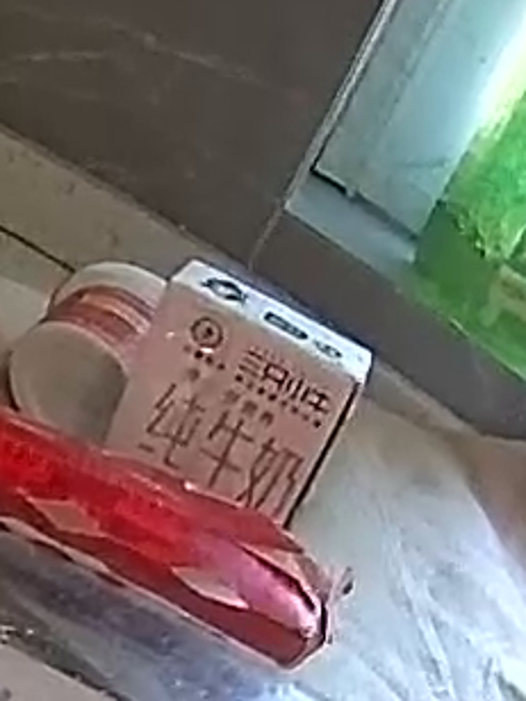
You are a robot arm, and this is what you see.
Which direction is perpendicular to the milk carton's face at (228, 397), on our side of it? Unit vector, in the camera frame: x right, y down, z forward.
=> [-0.16, 0.26, -0.95]
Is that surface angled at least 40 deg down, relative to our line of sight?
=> nope
